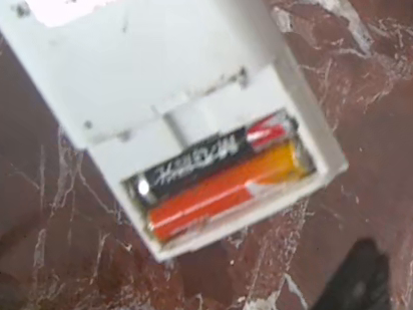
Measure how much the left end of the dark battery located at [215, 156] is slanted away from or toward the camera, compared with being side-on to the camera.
away from the camera by 27°
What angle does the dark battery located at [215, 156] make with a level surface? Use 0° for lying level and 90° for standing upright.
23°
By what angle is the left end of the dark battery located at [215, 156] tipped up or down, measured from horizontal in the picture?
down by 26°
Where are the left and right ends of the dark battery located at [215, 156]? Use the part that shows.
[129, 197] and [292, 119]
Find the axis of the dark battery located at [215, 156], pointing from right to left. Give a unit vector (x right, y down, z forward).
[-0.82, 0.33, 0.46]
